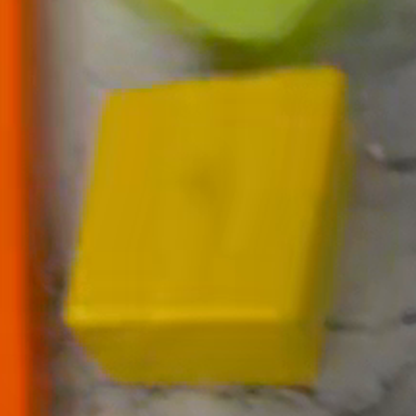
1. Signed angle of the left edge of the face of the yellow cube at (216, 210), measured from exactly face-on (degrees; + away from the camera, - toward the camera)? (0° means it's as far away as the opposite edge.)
9
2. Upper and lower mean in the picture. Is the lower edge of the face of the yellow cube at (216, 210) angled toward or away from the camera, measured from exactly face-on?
Toward.
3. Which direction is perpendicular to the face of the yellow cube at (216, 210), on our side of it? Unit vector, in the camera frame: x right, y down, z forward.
[-0.16, -0.36, -0.92]
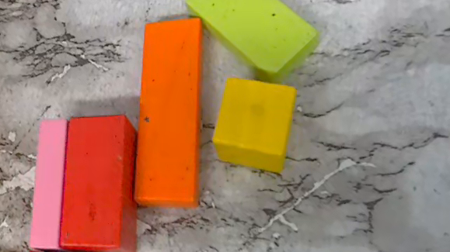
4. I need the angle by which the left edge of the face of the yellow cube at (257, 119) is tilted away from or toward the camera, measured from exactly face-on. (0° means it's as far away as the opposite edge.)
Away by 1 degree.
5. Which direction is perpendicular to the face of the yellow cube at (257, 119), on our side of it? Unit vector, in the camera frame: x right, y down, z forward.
[-0.07, -0.36, -0.93]
